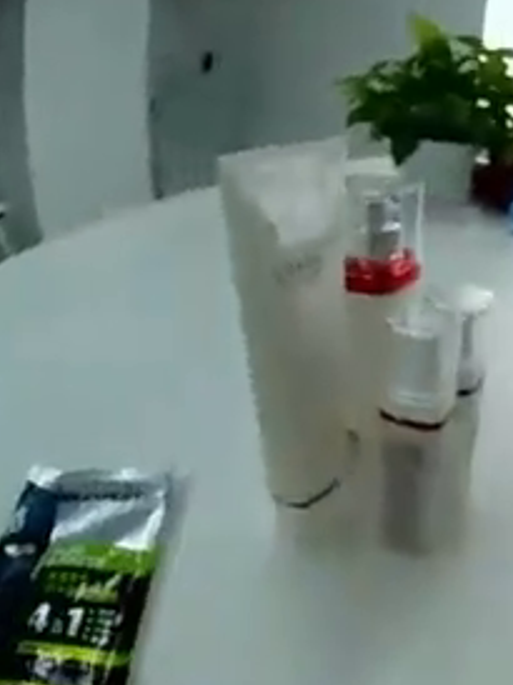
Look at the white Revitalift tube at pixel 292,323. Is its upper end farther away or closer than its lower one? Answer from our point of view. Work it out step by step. Ends: upper 277,142; lower 317,505
Axis, lower to upper (right, down, forward): x=-0.16, y=-0.90, z=-0.42
Result: Closer
